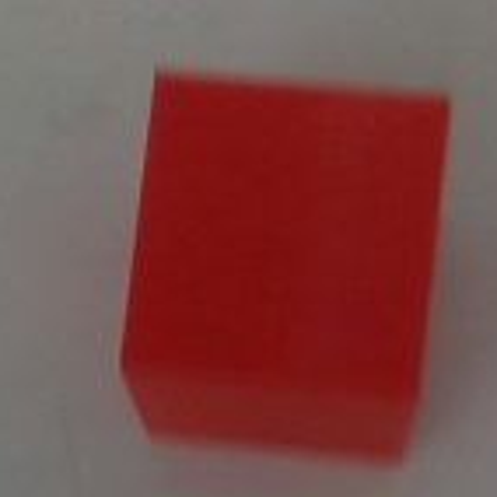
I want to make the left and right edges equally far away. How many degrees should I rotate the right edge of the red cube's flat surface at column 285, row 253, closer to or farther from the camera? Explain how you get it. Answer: Normal (right, down, forward): (0.00, -0.12, -0.99)
Result: turn it 1 deg closer to the camera
